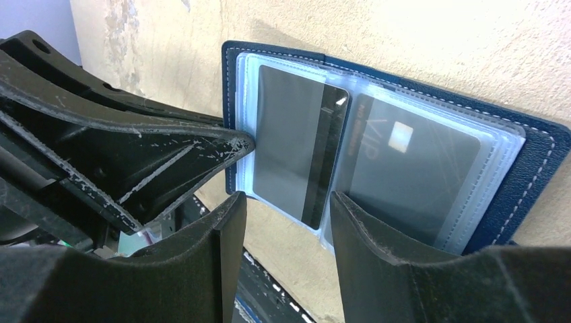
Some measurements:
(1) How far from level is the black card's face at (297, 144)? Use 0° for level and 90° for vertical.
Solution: 5 degrees.
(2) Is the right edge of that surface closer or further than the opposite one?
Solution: Closer.
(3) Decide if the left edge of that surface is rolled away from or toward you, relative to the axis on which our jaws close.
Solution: Away from me.
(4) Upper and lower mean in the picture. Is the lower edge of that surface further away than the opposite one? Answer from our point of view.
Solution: Yes.
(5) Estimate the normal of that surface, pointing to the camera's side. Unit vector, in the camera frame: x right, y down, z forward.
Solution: (-0.67, 0.34, -0.66)
